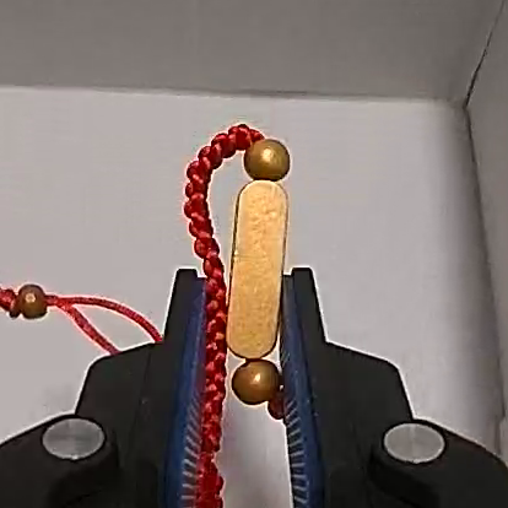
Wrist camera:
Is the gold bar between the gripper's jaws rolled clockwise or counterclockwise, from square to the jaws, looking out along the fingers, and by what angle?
CW by 5 deg

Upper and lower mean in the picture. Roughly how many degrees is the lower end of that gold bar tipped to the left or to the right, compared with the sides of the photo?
left by 4 deg

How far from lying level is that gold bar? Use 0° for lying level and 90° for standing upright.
17 deg

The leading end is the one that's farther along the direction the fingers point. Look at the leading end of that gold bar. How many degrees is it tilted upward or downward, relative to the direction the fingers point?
up by 55 deg

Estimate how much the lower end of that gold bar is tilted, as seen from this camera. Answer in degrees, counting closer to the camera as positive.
8

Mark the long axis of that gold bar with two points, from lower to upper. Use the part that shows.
(250, 359) and (263, 180)

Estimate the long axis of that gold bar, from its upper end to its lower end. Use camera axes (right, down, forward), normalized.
(-0.08, 0.98, -0.16)

